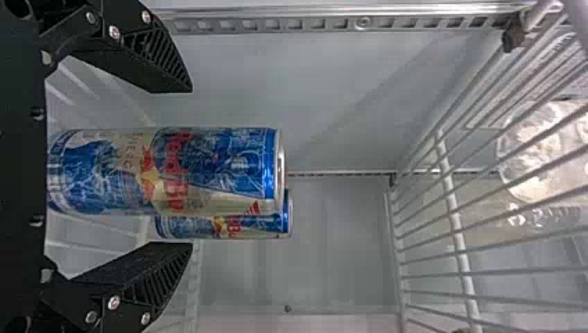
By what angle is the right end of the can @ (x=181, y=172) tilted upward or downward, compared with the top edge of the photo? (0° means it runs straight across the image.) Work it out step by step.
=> Ends: right (x=285, y=172); left (x=47, y=173)
Result: 0 deg.
